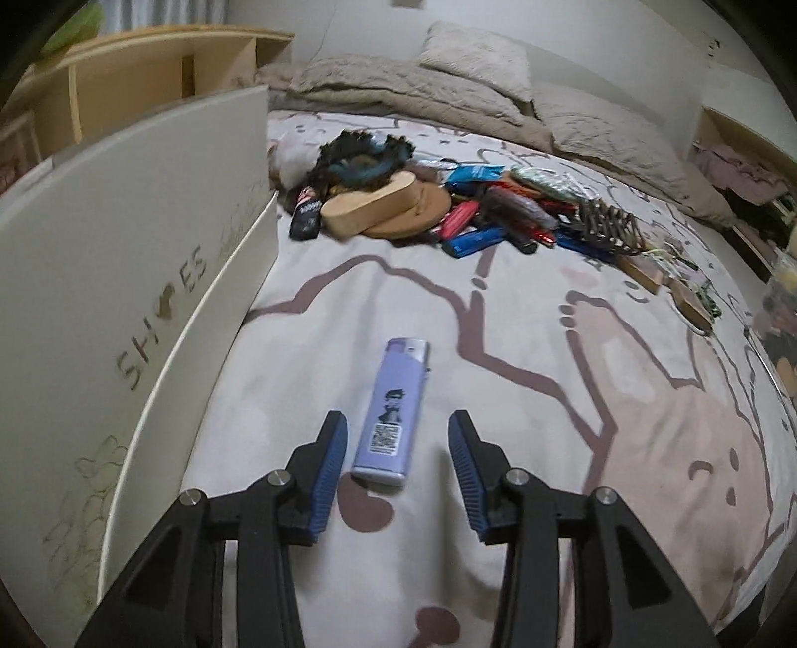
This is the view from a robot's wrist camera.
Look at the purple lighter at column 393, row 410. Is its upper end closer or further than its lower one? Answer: Further
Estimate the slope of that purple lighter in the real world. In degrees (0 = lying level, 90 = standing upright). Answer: 0°
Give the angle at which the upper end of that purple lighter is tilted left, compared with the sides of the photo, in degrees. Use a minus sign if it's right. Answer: -12
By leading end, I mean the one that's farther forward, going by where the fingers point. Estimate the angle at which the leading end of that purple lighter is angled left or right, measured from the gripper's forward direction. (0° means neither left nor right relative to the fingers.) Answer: Right by 12°
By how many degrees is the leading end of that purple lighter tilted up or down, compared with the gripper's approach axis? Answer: Up by 32°
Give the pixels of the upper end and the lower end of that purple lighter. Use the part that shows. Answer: column 409, row 336 and column 377, row 484
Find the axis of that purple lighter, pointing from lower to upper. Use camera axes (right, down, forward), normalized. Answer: (0.17, -0.69, 0.71)
